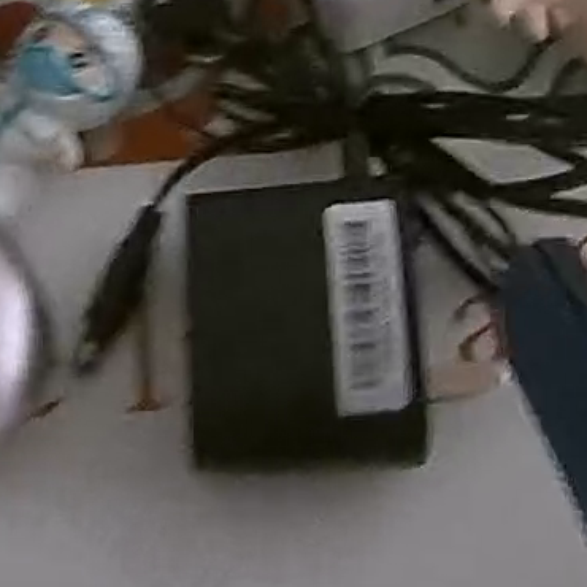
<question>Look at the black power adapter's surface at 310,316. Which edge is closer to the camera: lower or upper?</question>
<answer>Lower</answer>
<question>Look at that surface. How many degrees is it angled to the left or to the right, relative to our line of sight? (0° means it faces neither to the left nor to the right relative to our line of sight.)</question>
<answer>Left by 1 degree</answer>
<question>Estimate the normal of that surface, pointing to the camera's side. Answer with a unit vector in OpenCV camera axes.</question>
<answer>[-0.03, -0.21, -0.98]</answer>
